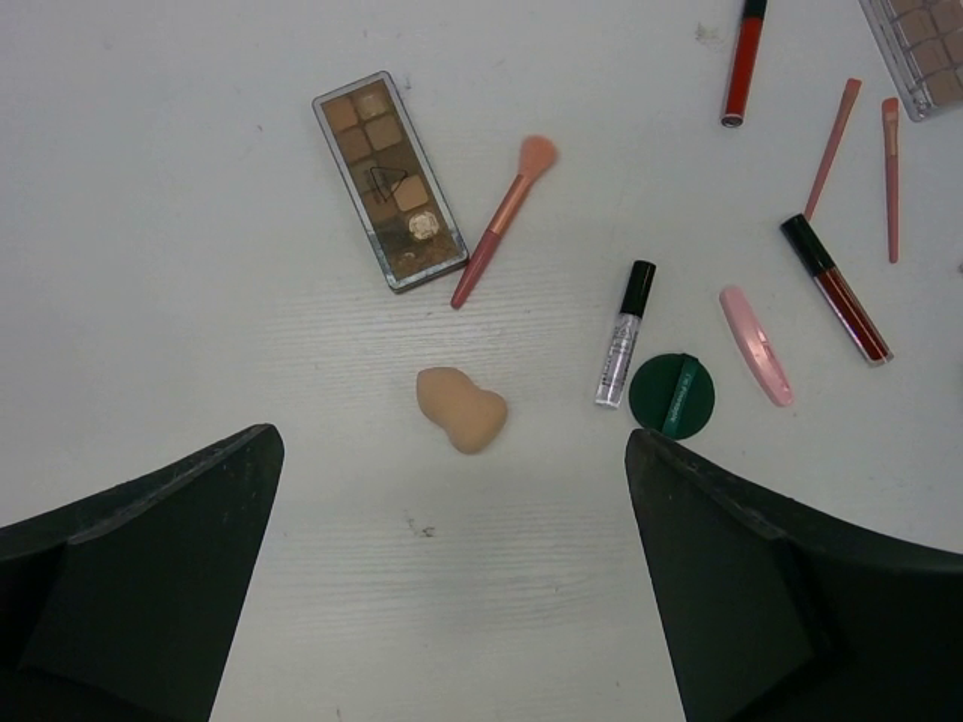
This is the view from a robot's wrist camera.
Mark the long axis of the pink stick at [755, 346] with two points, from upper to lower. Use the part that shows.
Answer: [725, 287] and [786, 406]
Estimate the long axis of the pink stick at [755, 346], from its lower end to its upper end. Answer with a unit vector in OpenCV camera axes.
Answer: x=-0.44, y=-0.90, z=0.07
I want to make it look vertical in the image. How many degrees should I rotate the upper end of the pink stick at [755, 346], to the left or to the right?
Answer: turn it 27 deg right
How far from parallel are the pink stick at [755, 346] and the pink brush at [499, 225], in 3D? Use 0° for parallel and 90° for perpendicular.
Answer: 54 deg
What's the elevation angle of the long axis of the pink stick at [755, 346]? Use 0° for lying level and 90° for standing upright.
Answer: 0 deg
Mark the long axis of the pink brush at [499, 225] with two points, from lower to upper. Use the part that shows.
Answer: [454, 308] and [546, 138]
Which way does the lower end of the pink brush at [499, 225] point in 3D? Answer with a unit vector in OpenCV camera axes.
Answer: x=-0.47, y=0.88, z=-0.06
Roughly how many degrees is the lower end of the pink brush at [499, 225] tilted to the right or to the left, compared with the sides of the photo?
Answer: 29 deg left
